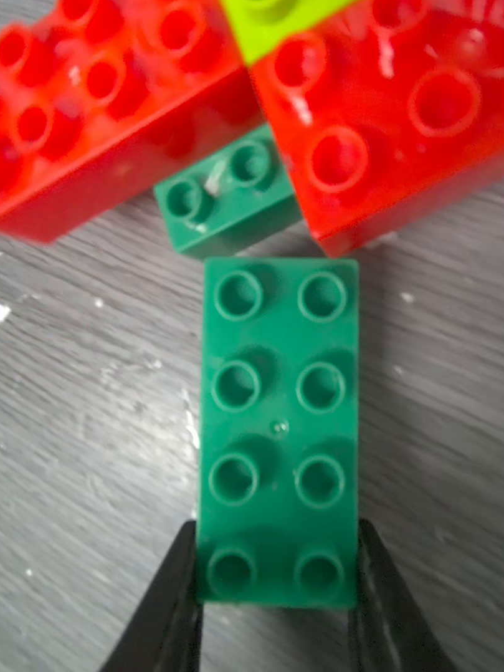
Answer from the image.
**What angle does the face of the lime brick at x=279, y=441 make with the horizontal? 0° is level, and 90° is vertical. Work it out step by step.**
Normal (right, down, forward): [-0.12, -0.02, -0.99]
Up: [-0.35, 0.01, -0.94]
Result: 14°

